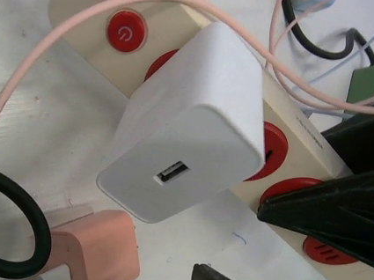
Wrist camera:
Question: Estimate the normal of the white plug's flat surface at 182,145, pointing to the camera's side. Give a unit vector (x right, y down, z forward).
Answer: [-0.10, 0.57, -0.81]

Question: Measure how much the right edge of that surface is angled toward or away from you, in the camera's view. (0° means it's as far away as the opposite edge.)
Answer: 8 degrees toward

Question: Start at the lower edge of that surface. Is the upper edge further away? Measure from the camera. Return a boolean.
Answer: false

